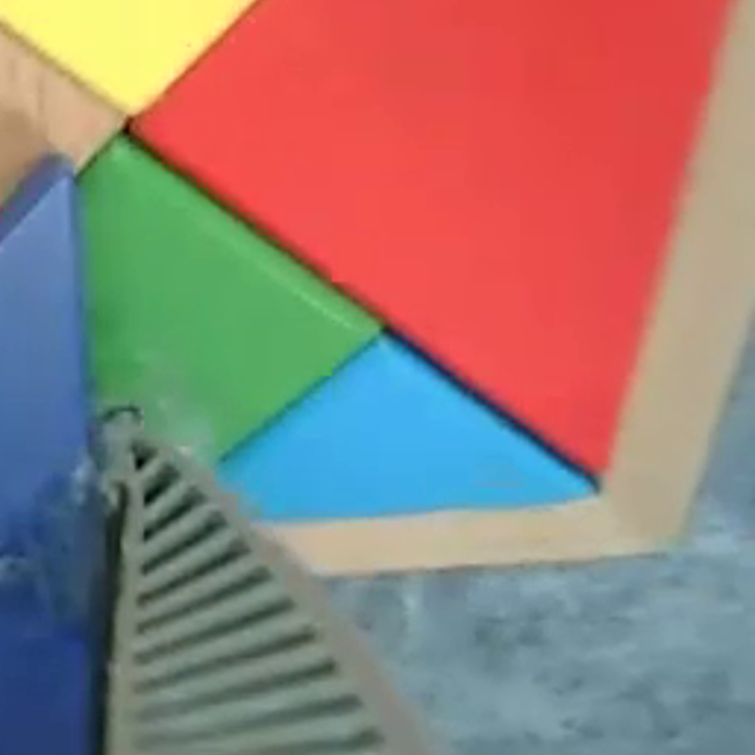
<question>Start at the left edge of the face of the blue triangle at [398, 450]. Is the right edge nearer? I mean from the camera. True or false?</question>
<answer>False.</answer>
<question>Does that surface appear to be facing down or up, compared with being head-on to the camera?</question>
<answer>Down.</answer>
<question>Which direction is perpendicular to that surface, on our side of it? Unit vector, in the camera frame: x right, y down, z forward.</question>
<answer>x=0.27, y=0.65, z=-0.72</answer>
